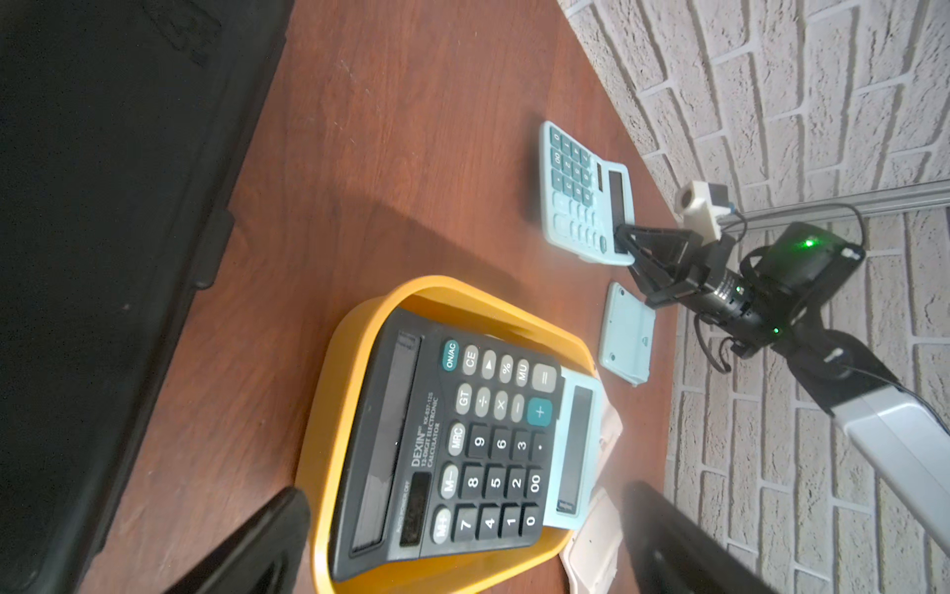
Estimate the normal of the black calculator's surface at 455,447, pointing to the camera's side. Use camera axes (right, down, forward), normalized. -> x=0.59, y=-0.04, z=-0.81
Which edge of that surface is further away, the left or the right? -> The right edge.
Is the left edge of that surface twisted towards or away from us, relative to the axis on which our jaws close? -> Towards.
